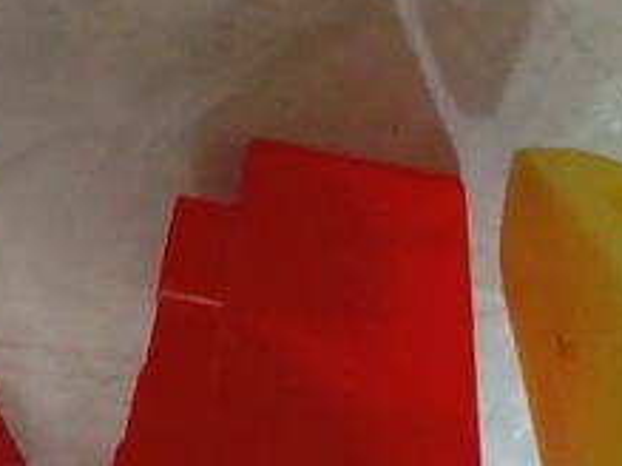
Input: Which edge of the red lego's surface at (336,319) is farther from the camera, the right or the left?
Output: the right edge
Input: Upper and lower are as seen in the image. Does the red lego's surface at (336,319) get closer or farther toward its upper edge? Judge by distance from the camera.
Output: farther
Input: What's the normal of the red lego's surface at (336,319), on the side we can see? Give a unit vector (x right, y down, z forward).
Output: (0.17, -0.63, -0.76)
